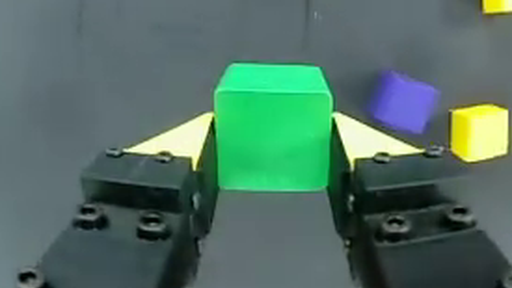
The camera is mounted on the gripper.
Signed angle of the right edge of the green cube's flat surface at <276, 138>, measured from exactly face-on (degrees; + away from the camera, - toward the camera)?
0
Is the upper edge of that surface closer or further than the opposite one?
Closer
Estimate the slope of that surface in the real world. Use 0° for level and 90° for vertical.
6°
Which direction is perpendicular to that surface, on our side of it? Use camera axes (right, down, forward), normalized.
(-0.05, 0.34, -0.94)
